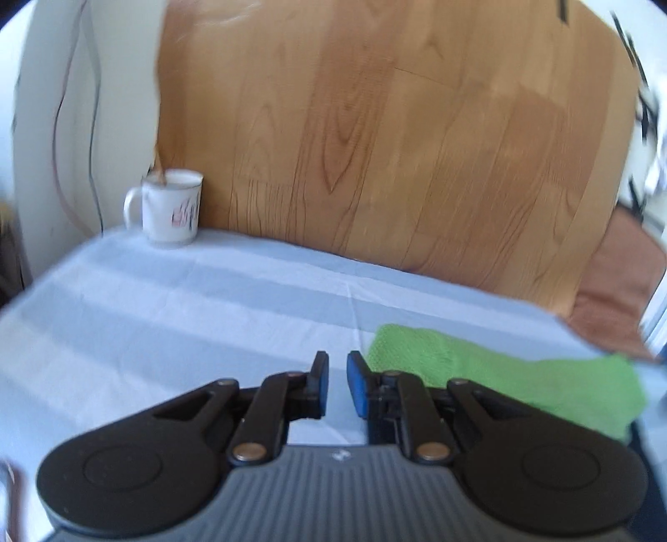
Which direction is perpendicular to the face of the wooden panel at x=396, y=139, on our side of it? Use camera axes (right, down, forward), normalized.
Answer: [0.00, 0.49, -0.87]
